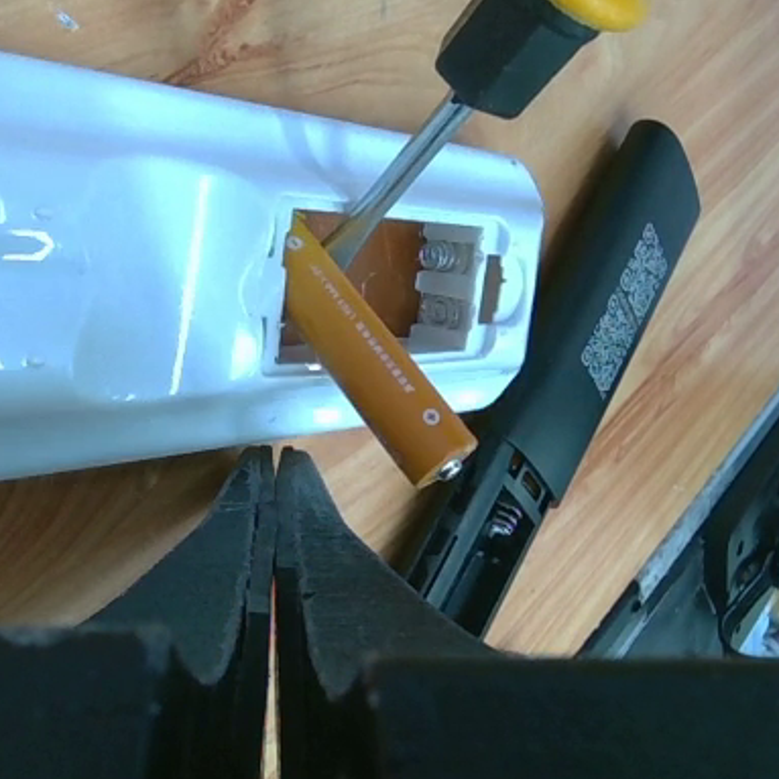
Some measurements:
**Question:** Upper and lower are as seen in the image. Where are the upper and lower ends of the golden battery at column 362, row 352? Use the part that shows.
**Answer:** column 277, row 231 and column 449, row 475

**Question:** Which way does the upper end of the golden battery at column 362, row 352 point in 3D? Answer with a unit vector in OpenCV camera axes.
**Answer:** [-0.54, -0.77, 0.33]

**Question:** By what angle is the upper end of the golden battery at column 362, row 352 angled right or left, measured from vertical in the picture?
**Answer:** 35° left.

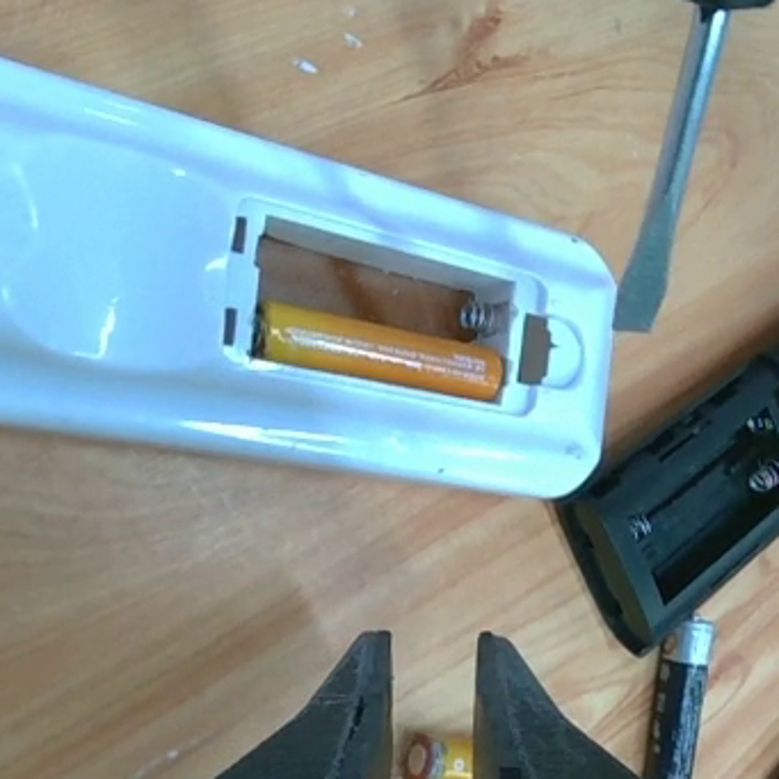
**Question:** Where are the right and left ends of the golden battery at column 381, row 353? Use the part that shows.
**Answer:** column 503, row 377 and column 257, row 328

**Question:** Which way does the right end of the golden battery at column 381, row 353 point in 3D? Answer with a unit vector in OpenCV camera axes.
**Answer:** [0.90, 0.16, 0.42]

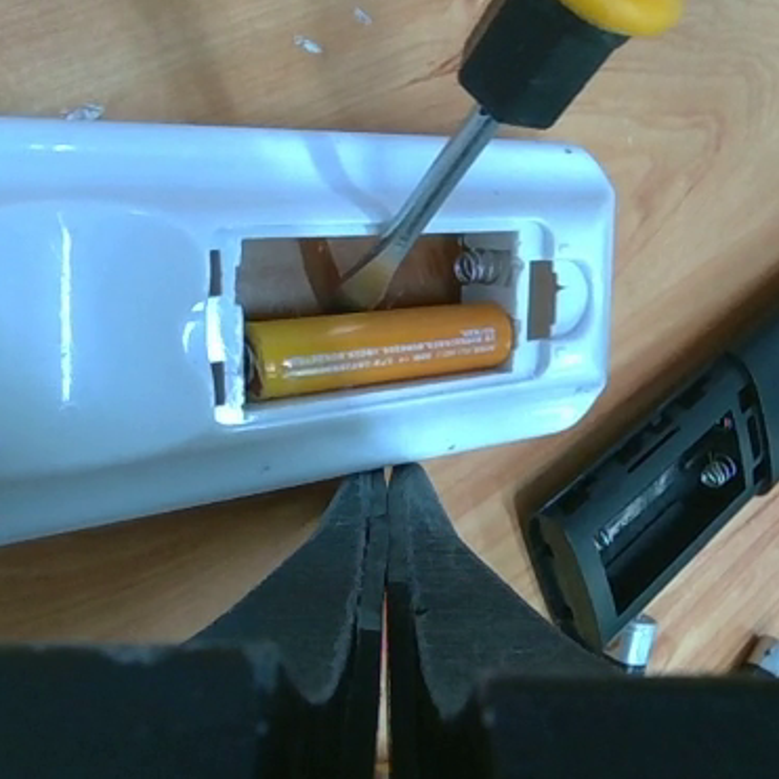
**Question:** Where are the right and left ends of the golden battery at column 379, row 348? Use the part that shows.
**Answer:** column 513, row 333 and column 244, row 363

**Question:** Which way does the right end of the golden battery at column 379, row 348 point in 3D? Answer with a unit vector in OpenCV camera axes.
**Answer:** [0.82, -0.12, 0.56]

